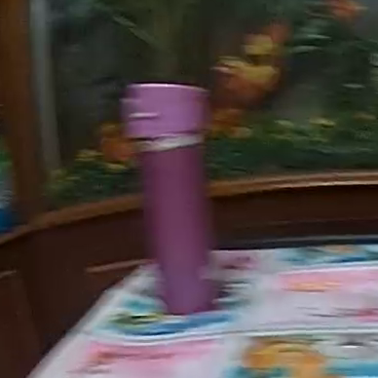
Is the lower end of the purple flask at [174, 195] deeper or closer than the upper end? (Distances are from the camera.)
deeper
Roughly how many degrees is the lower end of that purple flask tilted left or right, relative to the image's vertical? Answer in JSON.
{"direction": "right", "degrees": 7}
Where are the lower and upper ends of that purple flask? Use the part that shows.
[192, 314] and [163, 78]
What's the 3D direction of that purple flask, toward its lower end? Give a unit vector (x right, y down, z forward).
(0.15, 0.98, 0.15)
